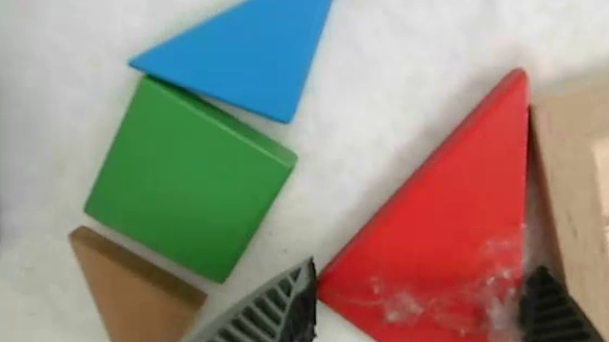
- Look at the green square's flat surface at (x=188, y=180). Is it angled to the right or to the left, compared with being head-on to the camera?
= To the left.
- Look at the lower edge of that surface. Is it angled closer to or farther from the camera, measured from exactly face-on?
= Farther from the camera.
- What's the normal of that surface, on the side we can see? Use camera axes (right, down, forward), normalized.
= [-0.11, 0.34, -0.94]
